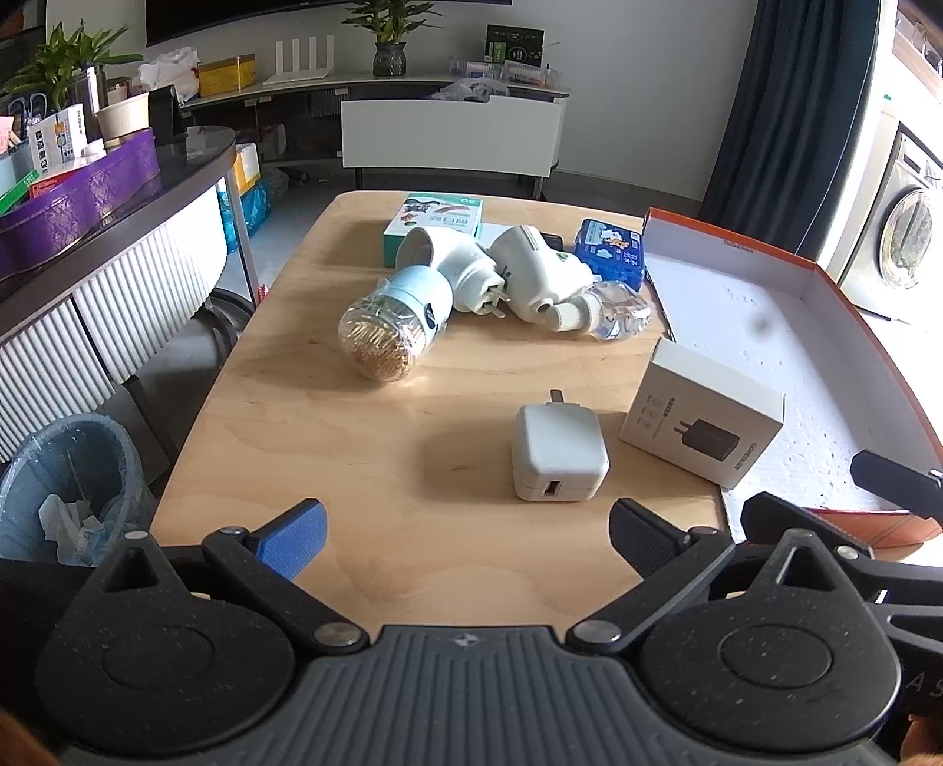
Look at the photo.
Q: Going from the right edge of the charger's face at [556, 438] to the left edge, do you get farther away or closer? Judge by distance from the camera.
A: closer
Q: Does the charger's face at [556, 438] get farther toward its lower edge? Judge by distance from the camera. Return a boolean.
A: false
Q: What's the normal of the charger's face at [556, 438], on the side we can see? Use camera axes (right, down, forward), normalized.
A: x=0.07, y=-0.72, z=-0.69
